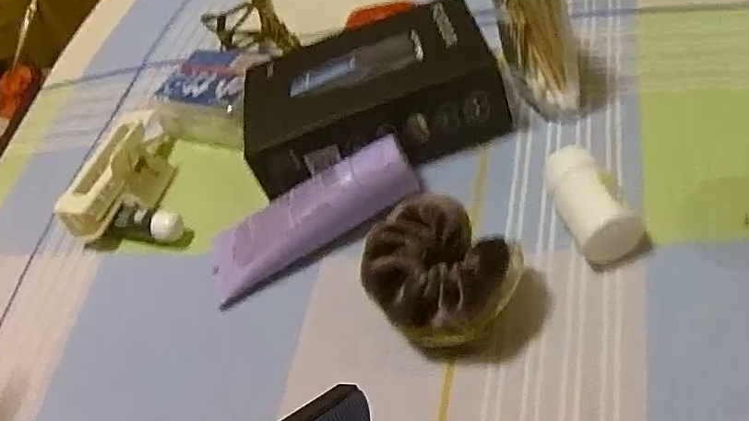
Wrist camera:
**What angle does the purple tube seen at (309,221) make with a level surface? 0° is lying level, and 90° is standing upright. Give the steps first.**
Ends: left (208,284); right (411,160)
Axis, right to left (right, down, forward): x=-0.85, y=0.49, z=0.21
Up: x=-0.33, y=-0.62, z=-0.71
Result: 10 deg

